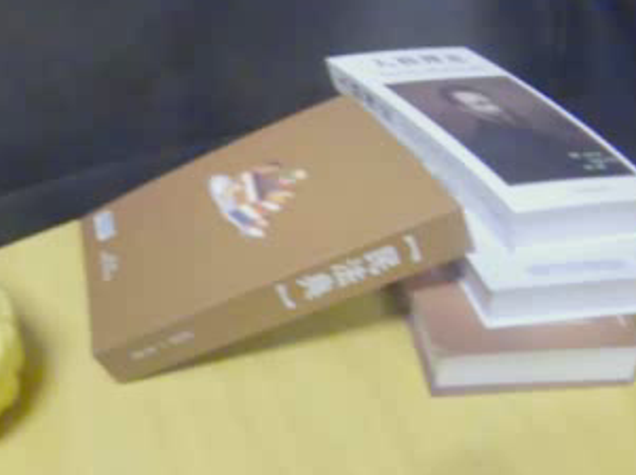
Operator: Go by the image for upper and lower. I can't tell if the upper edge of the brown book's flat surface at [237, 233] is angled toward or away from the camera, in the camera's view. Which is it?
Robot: Away.
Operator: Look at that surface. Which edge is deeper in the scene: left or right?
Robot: Left.
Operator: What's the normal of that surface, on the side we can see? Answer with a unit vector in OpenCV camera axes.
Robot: [-0.33, -0.69, -0.65]
